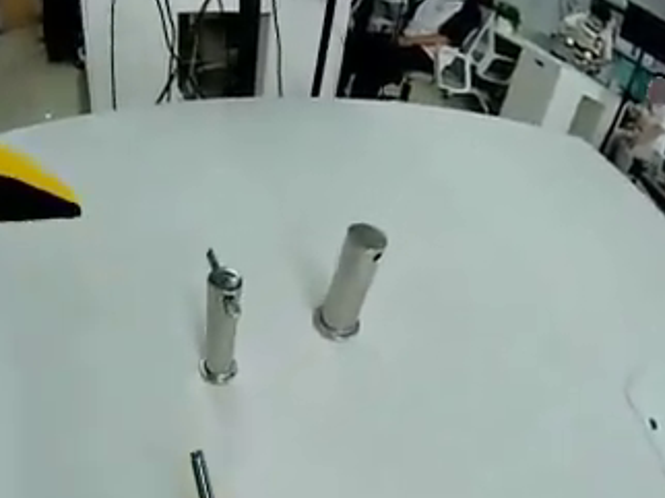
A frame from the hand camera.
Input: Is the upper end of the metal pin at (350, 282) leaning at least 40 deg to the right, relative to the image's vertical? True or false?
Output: False.
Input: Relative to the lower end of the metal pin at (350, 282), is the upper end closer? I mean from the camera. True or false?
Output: True.
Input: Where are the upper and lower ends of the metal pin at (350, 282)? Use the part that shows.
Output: (370, 225) and (329, 339)
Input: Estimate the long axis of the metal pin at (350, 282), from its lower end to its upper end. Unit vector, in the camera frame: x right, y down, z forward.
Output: x=0.24, y=-0.77, z=-0.59
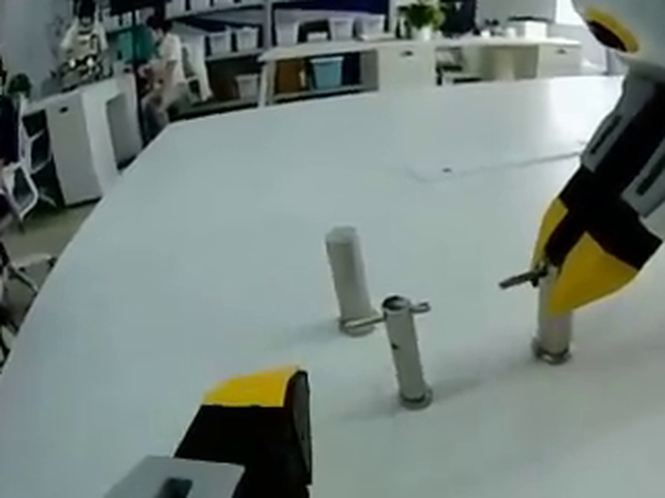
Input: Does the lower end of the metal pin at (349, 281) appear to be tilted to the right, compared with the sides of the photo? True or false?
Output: True.
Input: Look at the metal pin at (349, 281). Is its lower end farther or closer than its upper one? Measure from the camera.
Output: Farther.
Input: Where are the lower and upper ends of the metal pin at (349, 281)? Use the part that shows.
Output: (361, 334) and (340, 227)
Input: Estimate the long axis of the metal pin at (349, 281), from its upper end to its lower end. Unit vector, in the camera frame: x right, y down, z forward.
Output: x=0.15, y=0.88, z=0.45
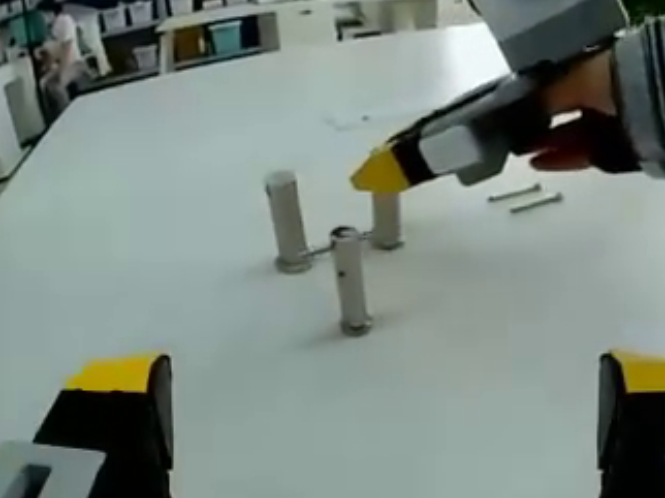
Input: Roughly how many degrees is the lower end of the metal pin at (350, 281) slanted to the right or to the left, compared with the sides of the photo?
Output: 6 deg right.
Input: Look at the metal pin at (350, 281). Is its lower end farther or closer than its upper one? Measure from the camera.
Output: Farther.
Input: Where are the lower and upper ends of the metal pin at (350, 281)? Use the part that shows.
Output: (356, 336) and (345, 227)
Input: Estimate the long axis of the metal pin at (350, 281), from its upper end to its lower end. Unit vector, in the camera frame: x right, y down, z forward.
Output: x=0.10, y=0.81, z=0.57
